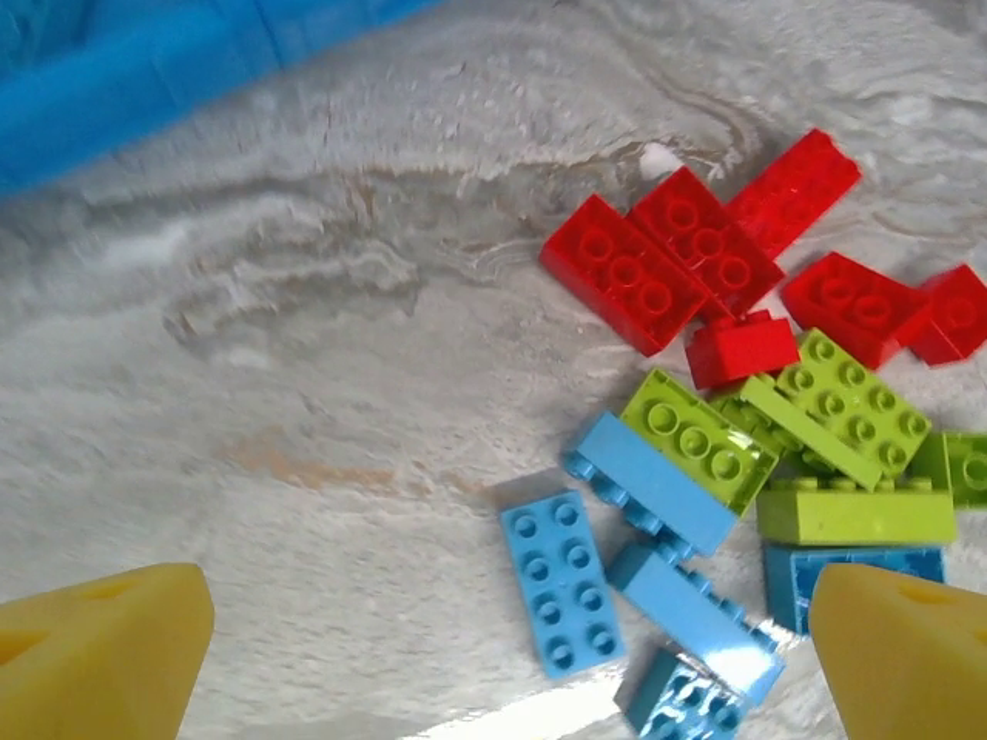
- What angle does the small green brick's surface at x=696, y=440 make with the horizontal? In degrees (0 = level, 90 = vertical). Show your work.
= Normal (right, down, forward): (0.08, -0.16, -0.98)
Up: (0.07, -0.16, -0.98)
Result: 1°.
